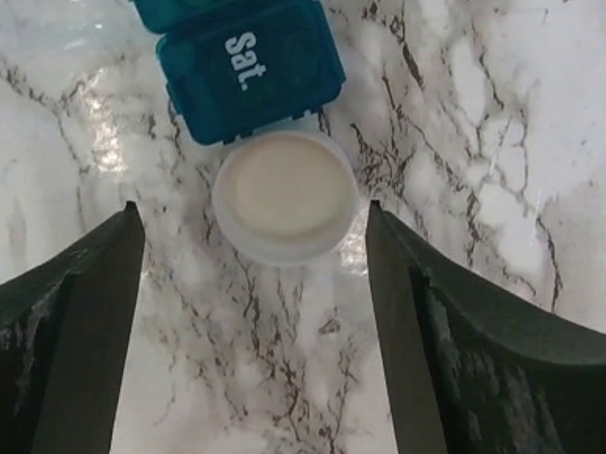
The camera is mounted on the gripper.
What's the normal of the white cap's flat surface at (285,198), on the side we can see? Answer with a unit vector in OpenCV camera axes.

[0.04, 0.44, -0.90]

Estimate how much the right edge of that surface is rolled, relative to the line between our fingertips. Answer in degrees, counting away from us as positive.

0

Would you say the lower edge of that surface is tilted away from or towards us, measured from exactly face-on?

Away.

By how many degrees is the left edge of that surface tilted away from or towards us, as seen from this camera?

1 deg towards.

